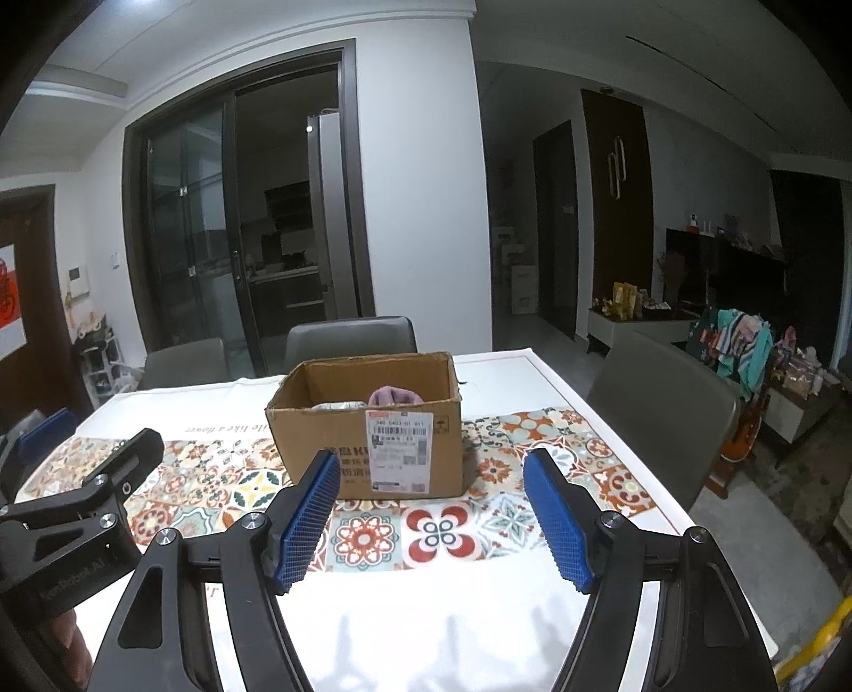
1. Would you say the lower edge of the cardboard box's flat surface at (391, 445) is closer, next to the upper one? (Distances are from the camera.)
No.
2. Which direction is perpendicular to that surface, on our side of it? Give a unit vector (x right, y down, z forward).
[0.00, 0.37, -0.93]
